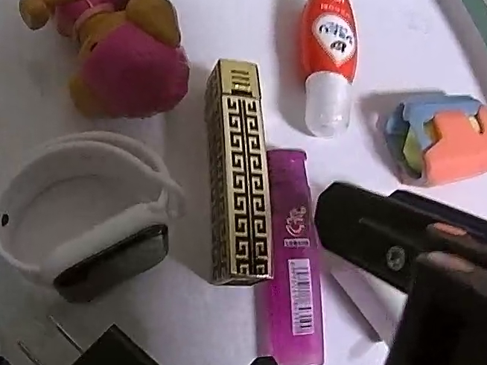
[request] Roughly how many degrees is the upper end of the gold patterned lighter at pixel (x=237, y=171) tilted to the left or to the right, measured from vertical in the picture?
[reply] Left by 5 degrees
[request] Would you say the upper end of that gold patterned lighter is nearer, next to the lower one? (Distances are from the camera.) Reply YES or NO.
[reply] NO
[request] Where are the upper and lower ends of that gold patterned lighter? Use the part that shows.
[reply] (x=225, y=59) and (x=244, y=285)
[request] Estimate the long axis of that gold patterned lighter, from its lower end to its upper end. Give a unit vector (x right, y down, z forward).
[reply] (-0.07, -0.94, 0.33)
